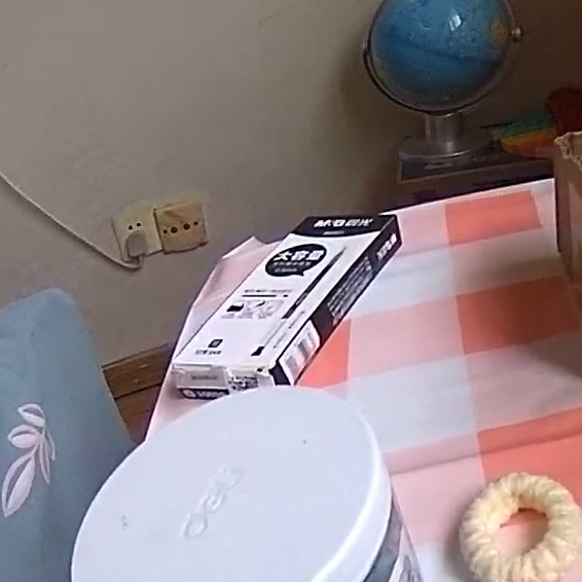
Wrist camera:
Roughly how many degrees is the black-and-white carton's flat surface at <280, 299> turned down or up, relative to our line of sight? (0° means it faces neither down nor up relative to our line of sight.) up by 61°
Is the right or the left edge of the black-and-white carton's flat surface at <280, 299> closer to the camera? the right edge
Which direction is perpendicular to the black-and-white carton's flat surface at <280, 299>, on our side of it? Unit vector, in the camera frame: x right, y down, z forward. x=-0.25, y=-0.85, z=-0.46
